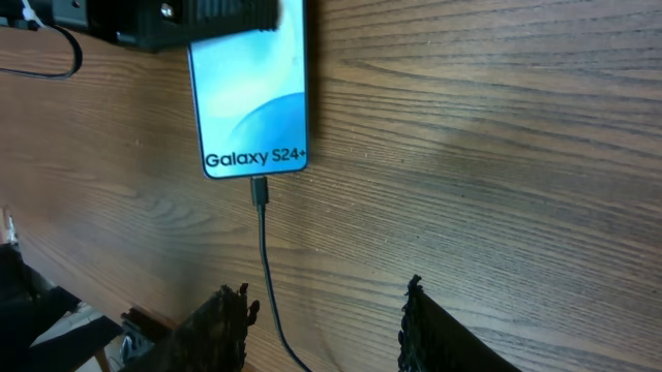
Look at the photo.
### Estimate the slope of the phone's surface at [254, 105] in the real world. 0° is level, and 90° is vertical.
38°

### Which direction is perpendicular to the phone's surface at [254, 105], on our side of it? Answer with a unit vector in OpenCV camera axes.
(0.17, 0.27, -0.95)

